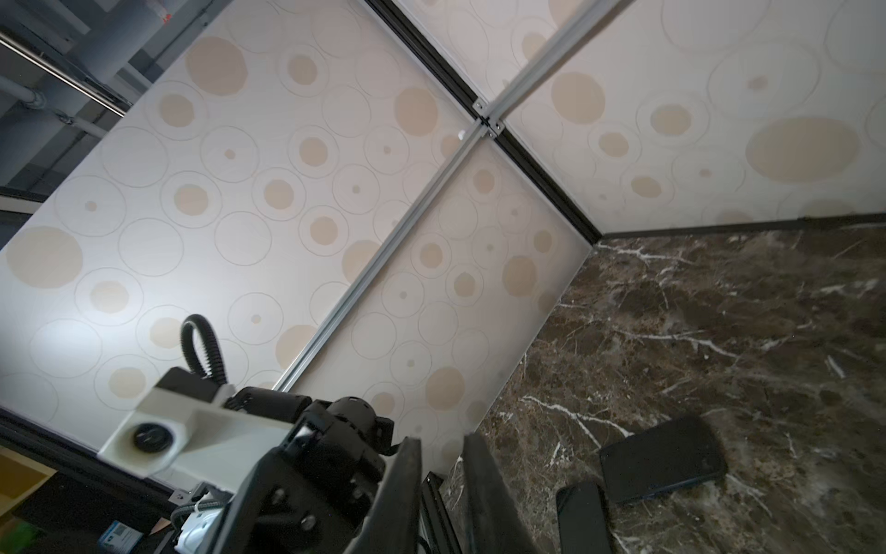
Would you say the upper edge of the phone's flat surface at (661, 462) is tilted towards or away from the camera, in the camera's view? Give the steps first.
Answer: Normal (right, down, forward): x=-0.75, y=-0.61, z=-0.24
Result: Away from the camera
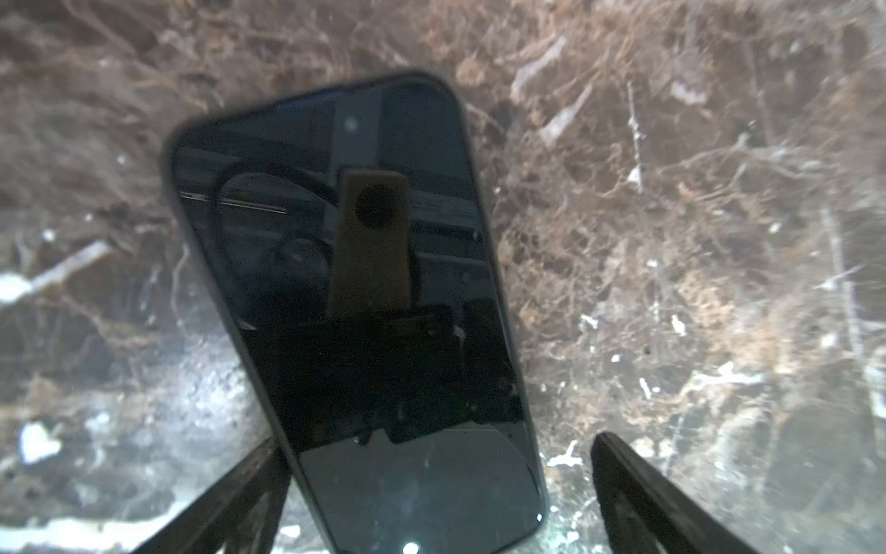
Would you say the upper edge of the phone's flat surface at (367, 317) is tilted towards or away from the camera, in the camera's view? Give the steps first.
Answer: Normal (right, down, forward): x=0.24, y=0.14, z=-0.96
Result: Towards the camera
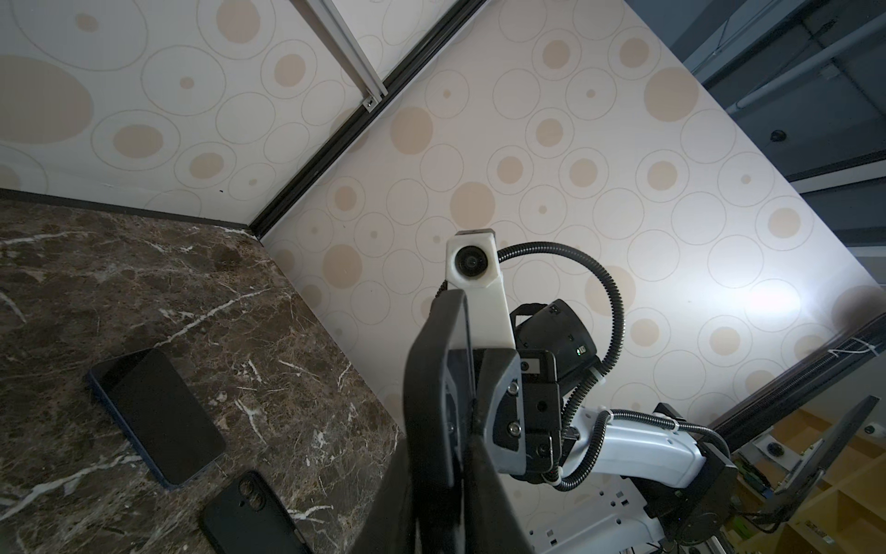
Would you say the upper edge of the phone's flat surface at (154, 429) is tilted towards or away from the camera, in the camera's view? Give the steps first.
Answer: Normal (right, down, forward): x=0.77, y=-0.61, z=-0.16
Result: Away from the camera
